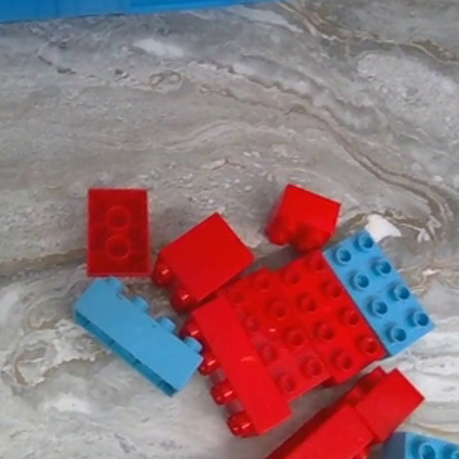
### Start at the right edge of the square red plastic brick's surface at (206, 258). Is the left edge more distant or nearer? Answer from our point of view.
Nearer.

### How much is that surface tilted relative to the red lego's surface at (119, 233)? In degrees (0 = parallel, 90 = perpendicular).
2°.

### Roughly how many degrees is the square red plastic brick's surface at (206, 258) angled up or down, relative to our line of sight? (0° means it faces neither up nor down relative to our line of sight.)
Up by 17°.

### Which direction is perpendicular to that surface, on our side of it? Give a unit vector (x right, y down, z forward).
x=0.21, y=-0.34, z=-0.92

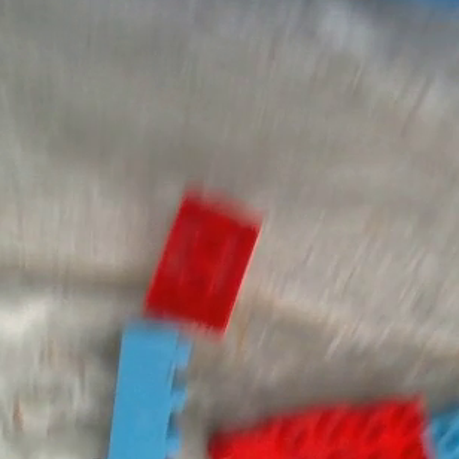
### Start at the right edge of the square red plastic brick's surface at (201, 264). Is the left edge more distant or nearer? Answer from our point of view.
Nearer.

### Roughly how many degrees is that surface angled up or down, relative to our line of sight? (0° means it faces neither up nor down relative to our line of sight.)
Up by 7°.

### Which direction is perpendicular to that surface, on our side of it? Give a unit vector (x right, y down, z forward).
x=0.18, y=-0.18, z=-0.97

